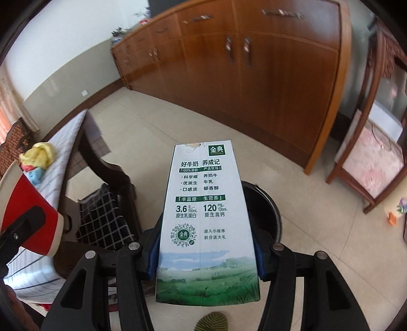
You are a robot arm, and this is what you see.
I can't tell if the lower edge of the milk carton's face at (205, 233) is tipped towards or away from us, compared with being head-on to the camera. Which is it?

towards

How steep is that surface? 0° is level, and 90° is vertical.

8°

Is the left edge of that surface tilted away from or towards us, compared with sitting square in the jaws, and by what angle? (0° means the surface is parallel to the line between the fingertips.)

4° away

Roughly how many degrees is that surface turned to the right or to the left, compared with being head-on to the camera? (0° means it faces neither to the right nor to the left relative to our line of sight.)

3° left

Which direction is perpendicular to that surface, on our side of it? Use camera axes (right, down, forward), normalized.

(-0.06, -0.72, -0.69)

